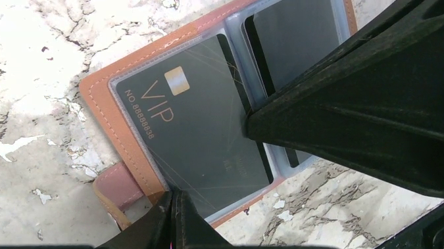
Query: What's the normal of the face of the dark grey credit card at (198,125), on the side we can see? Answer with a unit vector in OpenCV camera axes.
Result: x=0.42, y=0.14, z=-0.90
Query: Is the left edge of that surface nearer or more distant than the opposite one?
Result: Nearer
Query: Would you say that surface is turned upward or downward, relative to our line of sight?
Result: Down
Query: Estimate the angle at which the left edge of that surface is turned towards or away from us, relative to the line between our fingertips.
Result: 17 deg towards
